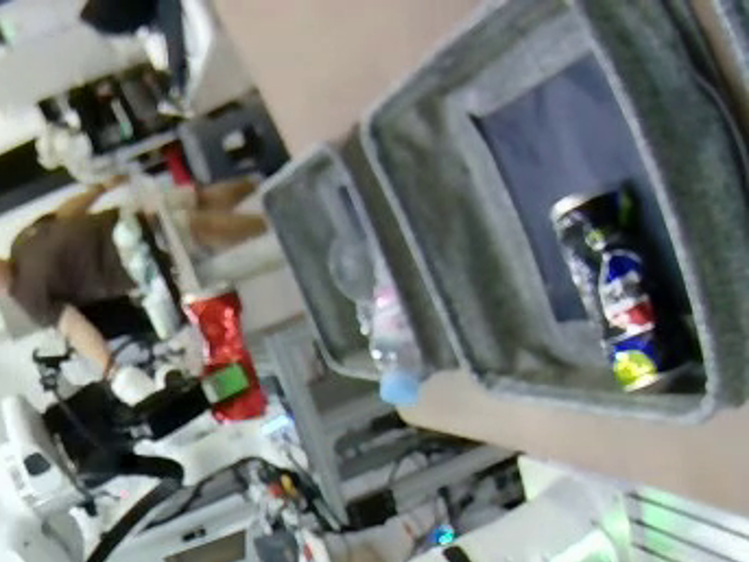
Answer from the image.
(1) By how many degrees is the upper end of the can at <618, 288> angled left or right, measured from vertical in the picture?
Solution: 21 degrees left.
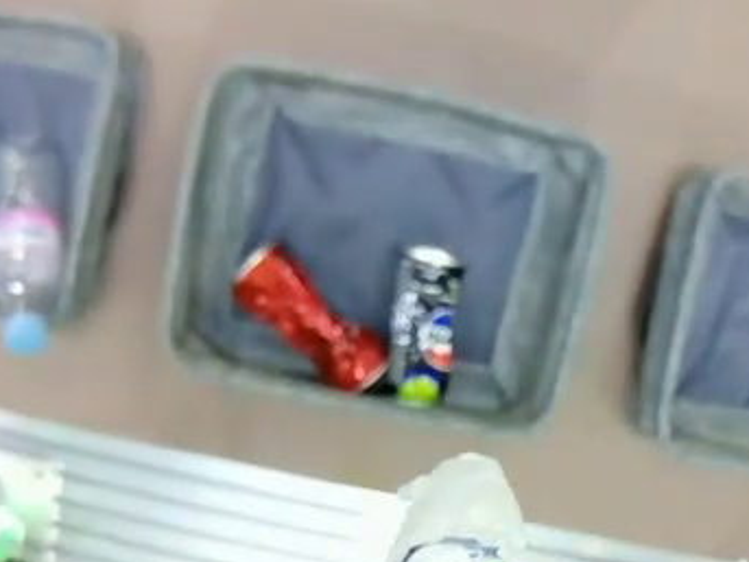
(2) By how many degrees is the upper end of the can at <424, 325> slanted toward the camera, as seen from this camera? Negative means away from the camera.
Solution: 6
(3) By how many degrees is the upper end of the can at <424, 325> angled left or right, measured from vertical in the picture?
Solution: 6 degrees right.
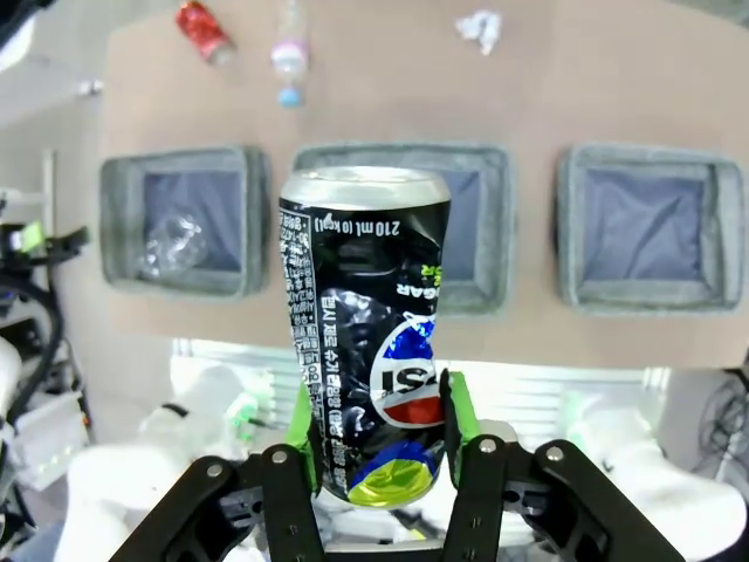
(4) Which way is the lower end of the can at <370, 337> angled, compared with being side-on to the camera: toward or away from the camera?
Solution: Away.
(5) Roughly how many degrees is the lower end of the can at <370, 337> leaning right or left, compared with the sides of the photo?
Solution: 4 degrees right.
